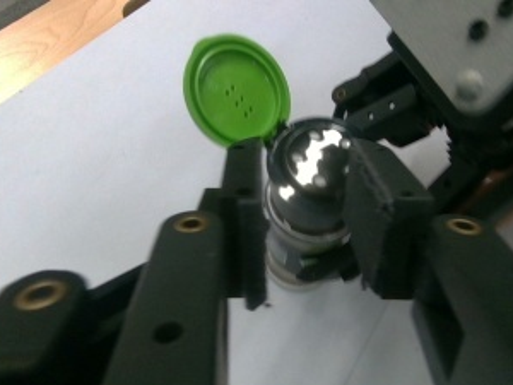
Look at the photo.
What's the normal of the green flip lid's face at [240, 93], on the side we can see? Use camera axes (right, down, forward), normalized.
(0.35, 0.01, -0.94)
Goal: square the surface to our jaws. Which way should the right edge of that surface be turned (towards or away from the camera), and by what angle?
Turn it towards the camera by 25 degrees.
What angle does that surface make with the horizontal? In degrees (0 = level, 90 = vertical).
37 degrees.
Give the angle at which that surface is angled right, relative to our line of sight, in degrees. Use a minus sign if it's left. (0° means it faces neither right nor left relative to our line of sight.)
19
